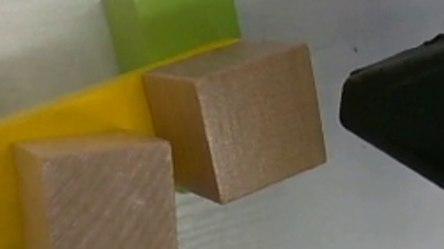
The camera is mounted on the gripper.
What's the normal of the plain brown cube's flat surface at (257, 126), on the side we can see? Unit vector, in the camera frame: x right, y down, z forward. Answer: (0.46, 0.12, -0.88)
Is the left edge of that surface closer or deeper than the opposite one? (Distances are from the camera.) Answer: closer
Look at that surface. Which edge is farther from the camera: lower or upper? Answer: the lower edge
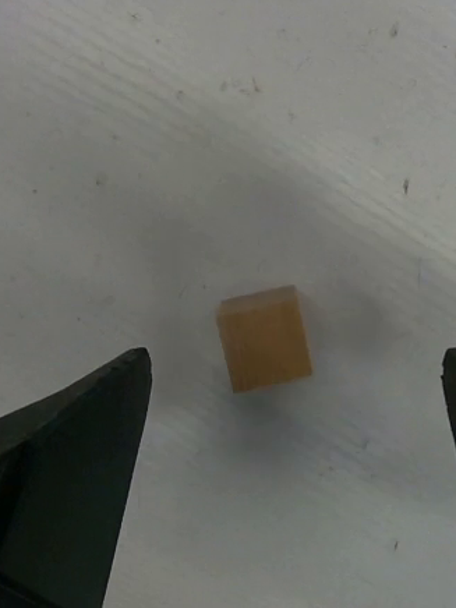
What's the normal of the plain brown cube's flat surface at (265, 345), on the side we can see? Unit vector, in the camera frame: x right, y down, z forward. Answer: (-0.05, 0.15, -0.99)
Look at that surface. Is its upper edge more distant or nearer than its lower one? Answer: nearer
